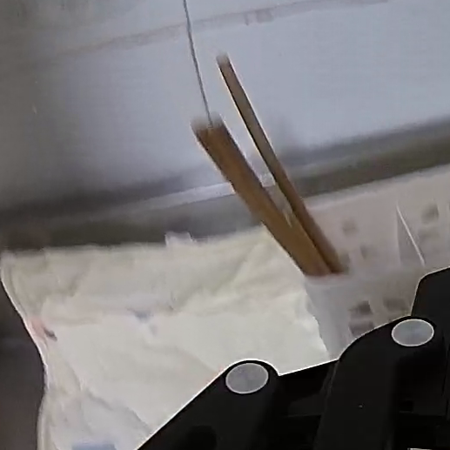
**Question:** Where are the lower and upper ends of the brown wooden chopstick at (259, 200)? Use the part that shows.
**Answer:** (323, 277) and (199, 119)

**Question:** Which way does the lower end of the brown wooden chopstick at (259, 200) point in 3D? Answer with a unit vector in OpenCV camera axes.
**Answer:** [0.52, 0.55, 0.65]

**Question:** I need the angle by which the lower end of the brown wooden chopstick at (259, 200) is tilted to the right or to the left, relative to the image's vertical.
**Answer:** right by 38 degrees

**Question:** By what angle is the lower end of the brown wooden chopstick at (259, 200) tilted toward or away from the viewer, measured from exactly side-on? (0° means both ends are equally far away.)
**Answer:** away by 43 degrees

